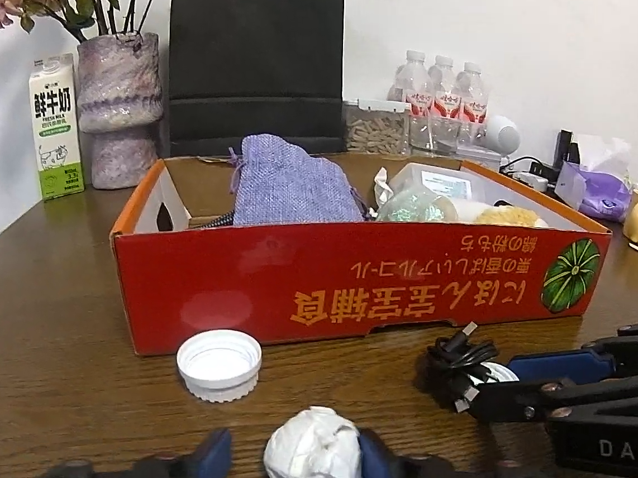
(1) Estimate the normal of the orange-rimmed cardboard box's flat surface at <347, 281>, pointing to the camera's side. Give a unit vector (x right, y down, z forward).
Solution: (0.24, 0.40, -0.88)
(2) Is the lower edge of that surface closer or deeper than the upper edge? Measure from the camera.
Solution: deeper
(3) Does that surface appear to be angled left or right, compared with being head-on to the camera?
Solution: right
